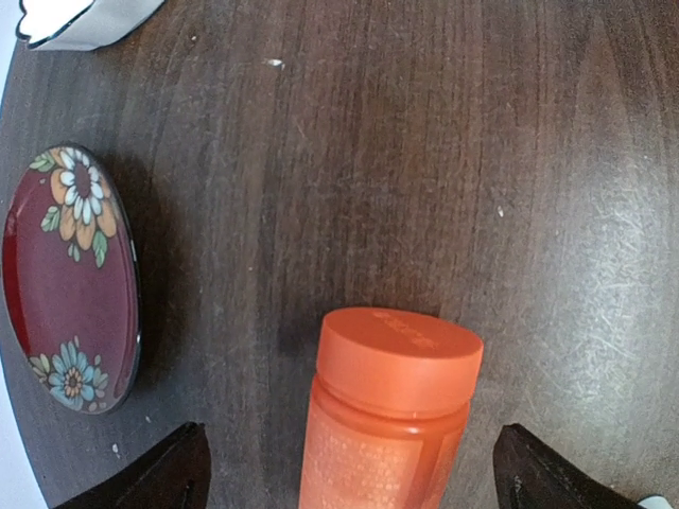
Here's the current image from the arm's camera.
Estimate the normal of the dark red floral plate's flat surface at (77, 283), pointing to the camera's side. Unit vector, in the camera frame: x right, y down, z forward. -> (-0.23, 0.07, -0.97)
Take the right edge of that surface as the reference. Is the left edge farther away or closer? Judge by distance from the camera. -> Farther away
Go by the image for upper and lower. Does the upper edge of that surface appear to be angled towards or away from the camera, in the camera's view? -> Towards
